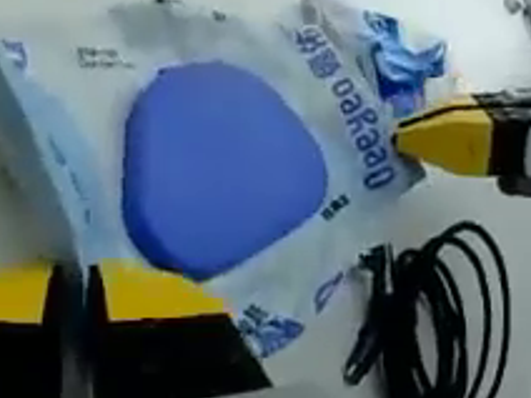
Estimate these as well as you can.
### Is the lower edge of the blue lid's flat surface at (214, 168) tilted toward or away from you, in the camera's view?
toward me

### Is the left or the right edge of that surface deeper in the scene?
the right edge

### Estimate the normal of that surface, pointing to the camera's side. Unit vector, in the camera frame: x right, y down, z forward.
(0.78, -0.25, -0.57)

